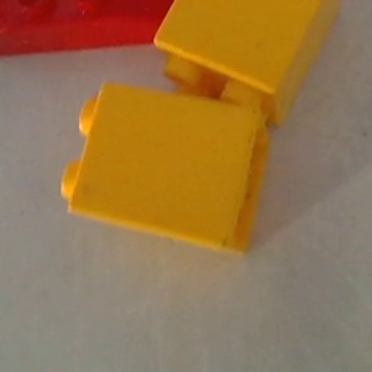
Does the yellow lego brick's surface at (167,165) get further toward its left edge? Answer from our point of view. Yes.
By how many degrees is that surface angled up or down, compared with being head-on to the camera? Up by 10°.
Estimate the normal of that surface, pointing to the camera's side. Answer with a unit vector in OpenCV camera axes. [-0.19, -0.14, -0.97]
